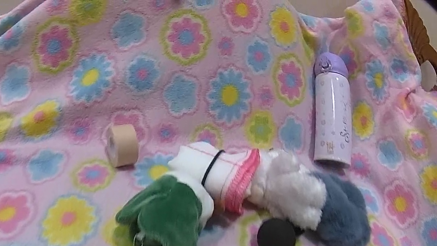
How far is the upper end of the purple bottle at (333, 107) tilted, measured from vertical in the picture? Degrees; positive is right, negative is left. -2
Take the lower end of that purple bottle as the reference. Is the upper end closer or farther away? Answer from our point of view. Farther away
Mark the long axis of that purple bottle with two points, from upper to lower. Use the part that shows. (328, 52) and (332, 163)
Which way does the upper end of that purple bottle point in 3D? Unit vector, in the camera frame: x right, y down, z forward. x=0.12, y=-0.95, z=0.30
